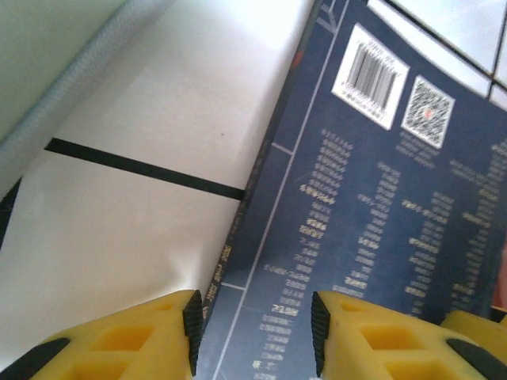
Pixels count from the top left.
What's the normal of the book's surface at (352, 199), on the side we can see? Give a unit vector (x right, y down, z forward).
x=0.40, y=0.00, z=-0.91
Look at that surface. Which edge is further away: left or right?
The right edge.
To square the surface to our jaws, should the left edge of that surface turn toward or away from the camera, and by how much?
Turn it away from the camera by 24°.
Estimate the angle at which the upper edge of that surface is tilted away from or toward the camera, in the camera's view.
Toward the camera by 2°.
